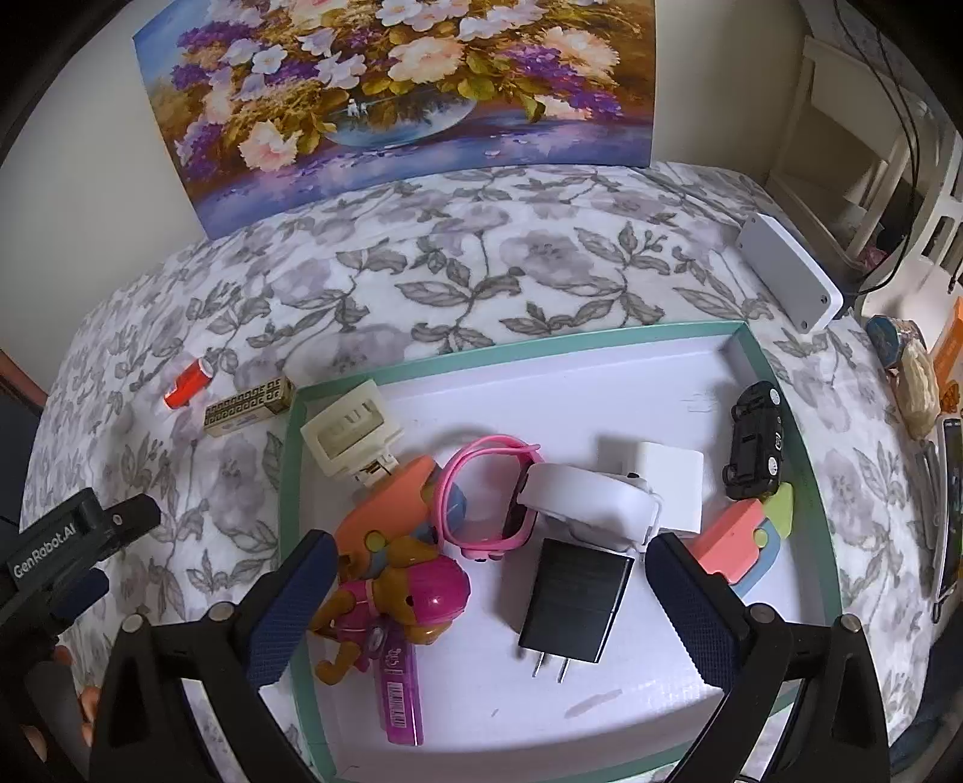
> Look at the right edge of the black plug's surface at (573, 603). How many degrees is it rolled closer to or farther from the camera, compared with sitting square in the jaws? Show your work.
Normal (right, down, forward): x=-0.14, y=-0.41, z=-0.90
Line between the fingertips: x=1.00, y=0.00, z=-0.01
Result: Closer by 8 deg
